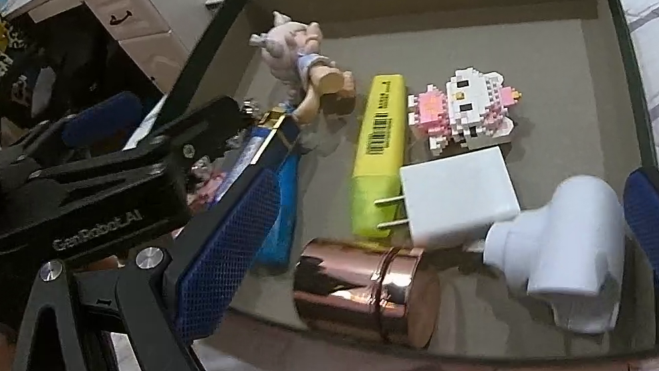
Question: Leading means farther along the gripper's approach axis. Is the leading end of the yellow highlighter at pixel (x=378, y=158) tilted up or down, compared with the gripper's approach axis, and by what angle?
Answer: 30 degrees up

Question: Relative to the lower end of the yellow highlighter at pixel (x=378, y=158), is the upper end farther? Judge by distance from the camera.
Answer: yes

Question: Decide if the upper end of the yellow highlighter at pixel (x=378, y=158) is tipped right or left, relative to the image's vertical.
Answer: right

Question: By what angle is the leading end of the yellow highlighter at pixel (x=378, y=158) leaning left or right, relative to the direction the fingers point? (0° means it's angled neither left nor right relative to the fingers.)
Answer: 4 degrees right

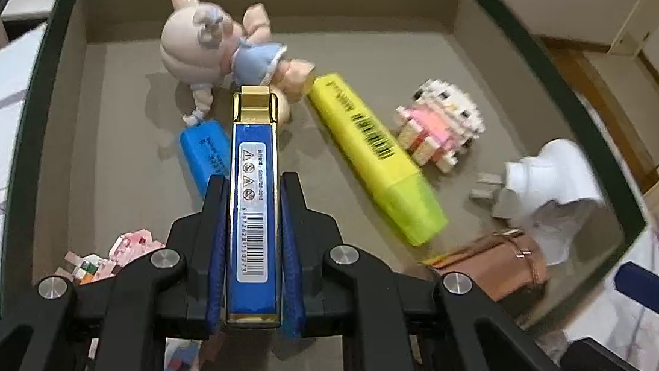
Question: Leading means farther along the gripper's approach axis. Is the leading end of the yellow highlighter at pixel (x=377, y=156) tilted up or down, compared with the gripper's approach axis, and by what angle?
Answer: 33 degrees up

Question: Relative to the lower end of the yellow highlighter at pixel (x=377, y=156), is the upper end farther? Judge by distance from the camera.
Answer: yes

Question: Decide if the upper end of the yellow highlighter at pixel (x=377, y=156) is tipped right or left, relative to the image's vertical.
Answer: left

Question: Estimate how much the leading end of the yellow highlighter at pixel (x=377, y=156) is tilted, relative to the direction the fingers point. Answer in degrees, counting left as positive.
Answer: 27

